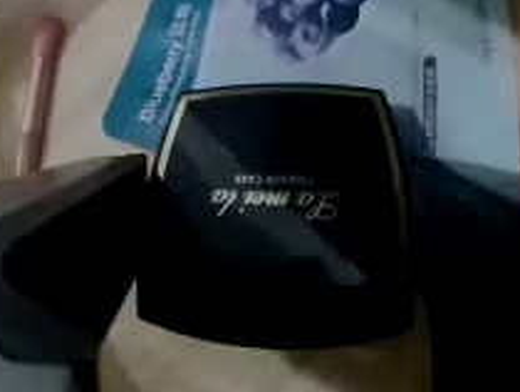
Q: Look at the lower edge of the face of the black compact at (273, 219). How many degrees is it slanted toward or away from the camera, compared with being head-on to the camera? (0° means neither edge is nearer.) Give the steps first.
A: Normal (right, down, forward): [-0.18, -0.10, -0.98]
Result: 2° toward the camera
